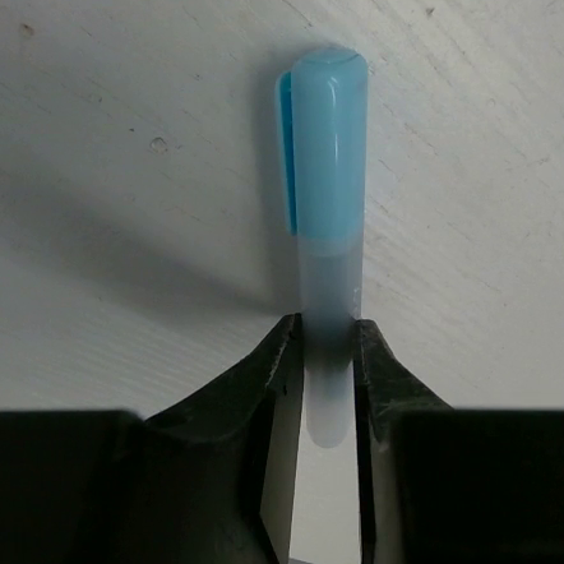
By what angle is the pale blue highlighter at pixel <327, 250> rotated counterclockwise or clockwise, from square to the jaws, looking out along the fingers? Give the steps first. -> Ends: upper <321, 47>; lower <333, 445>
Axis, lower to upper (right, down, forward): [-0.07, -0.84, -0.54]
Fingers: [0.09, -0.79, 0.61]
Result: 0°
